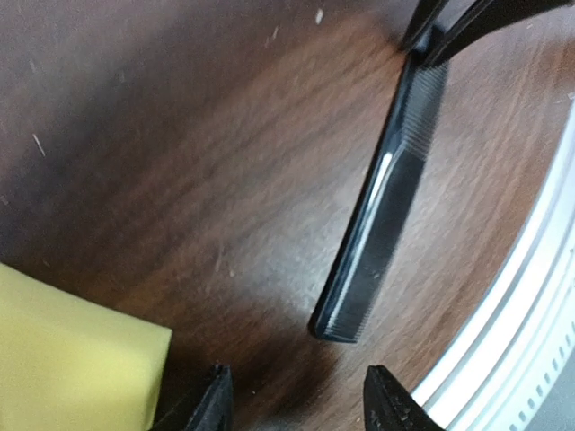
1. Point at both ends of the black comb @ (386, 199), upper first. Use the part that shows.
(429, 51) and (330, 343)
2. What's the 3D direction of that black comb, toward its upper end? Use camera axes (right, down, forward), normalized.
x=0.38, y=-0.92, z=0.12
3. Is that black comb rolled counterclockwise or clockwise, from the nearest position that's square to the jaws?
CW
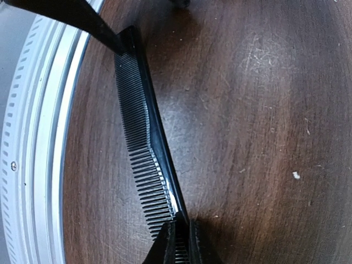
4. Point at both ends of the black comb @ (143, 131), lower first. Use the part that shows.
(170, 234) and (124, 27)
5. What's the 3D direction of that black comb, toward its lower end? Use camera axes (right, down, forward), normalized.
x=0.24, y=0.96, z=-0.17
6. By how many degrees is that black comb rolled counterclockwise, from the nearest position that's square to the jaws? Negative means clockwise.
16
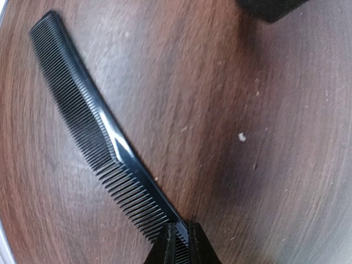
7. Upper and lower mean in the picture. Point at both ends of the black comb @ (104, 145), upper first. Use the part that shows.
(37, 17) and (194, 258)
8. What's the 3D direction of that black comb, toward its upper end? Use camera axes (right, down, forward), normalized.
x=-0.51, y=-0.84, z=-0.18
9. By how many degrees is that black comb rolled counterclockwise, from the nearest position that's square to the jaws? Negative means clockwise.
30
